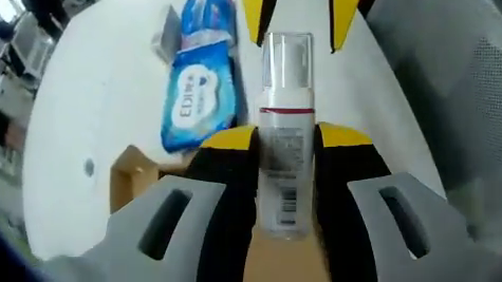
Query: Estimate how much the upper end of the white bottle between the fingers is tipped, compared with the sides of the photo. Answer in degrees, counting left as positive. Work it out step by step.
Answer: Ends: upper (287, 33); lower (284, 238)
Result: -1
